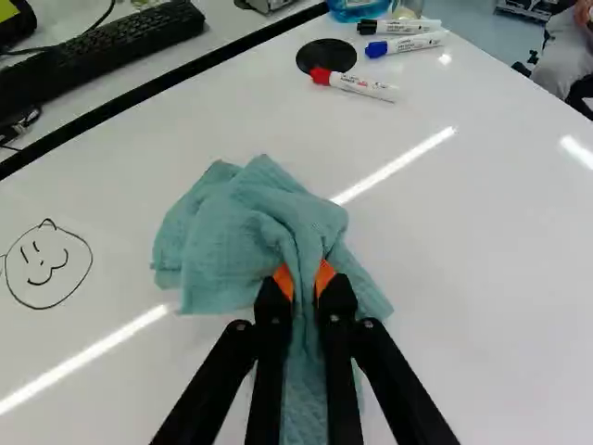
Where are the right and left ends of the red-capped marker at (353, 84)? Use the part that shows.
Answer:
(397, 95) and (309, 73)
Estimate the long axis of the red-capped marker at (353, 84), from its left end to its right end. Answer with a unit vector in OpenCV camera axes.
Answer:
[0.88, 0.38, -0.28]
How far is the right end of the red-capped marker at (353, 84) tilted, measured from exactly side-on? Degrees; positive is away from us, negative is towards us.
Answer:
-14
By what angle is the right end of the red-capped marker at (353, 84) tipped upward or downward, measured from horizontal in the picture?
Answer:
14° downward
